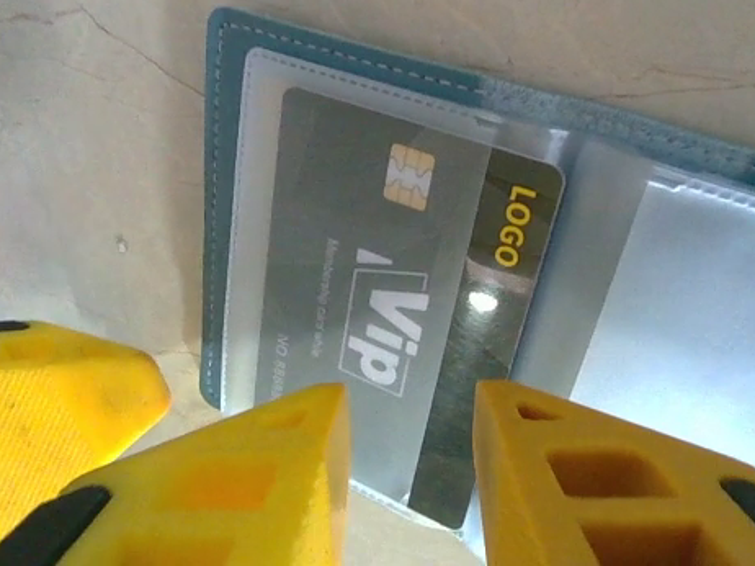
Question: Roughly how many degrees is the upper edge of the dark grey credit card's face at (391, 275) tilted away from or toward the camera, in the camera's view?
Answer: toward by 27 degrees

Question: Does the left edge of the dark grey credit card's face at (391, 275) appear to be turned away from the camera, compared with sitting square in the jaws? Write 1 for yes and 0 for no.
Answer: 1

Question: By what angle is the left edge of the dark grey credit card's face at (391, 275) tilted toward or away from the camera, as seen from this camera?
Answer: away by 29 degrees

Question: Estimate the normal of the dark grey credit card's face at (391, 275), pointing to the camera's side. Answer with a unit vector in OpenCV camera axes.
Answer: (-0.46, 0.42, -0.78)

